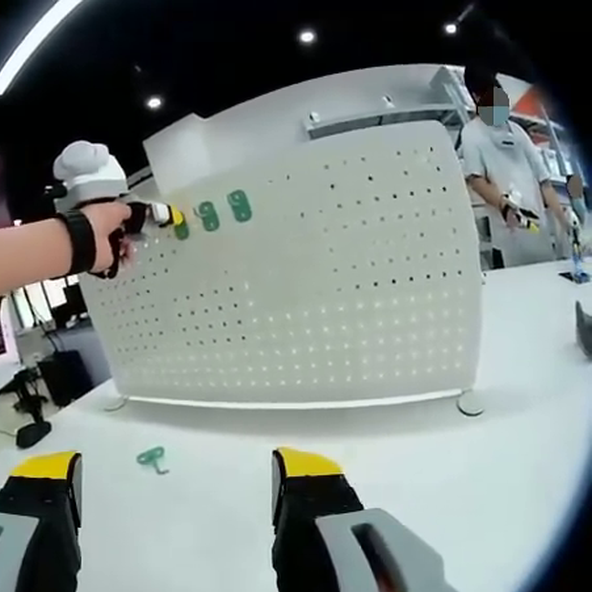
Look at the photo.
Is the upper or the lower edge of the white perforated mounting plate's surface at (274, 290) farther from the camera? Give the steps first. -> Normal (right, down, forward): [-0.16, 0.25, -0.95]
Result: lower
